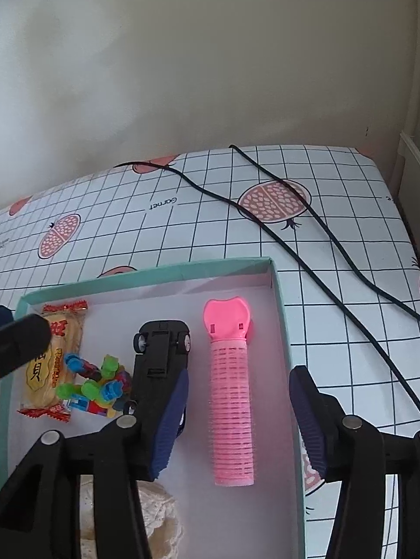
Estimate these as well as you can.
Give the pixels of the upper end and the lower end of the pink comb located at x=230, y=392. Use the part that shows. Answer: x=228, y=296 and x=232, y=485
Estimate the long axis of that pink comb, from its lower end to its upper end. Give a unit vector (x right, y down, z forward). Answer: [0.02, -0.87, 0.50]
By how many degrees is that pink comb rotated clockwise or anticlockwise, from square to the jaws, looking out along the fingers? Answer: 2° anticlockwise
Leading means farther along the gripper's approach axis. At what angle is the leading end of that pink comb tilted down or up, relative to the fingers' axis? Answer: 50° up
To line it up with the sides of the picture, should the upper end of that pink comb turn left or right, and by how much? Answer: Turn it 1° right
